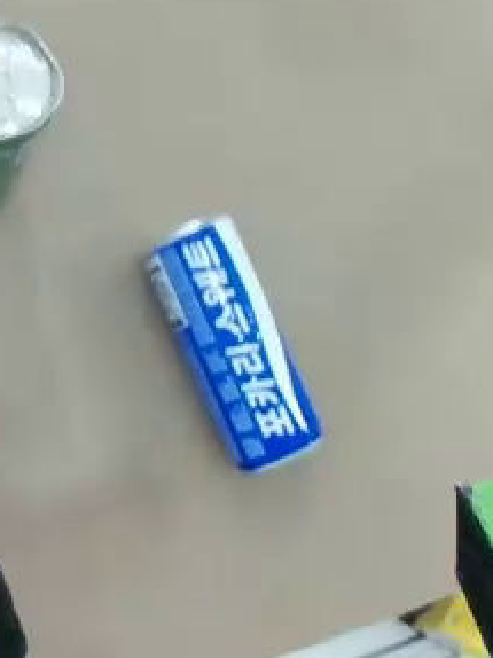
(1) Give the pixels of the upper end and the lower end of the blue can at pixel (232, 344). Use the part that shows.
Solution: (183, 226) and (280, 462)
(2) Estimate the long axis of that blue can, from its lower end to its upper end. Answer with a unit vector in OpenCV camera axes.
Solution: (-0.38, -0.92, -0.06)
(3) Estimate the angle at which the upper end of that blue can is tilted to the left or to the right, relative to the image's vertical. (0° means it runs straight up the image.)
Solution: to the left by 22 degrees
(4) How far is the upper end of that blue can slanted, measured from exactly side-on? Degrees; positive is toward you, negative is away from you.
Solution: 4
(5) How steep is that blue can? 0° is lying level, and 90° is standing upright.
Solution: 2 degrees
